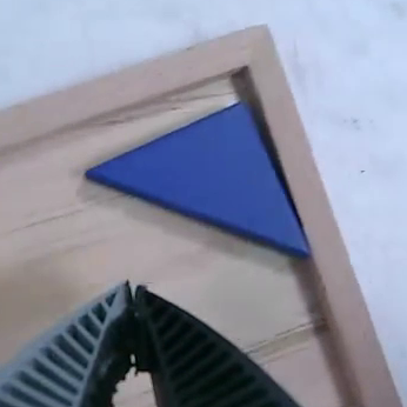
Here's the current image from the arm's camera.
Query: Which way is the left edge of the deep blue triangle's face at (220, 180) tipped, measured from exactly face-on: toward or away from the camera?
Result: Toward.
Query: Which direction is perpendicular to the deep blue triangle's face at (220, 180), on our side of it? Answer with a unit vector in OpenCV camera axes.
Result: [0.11, 0.01, -0.99]
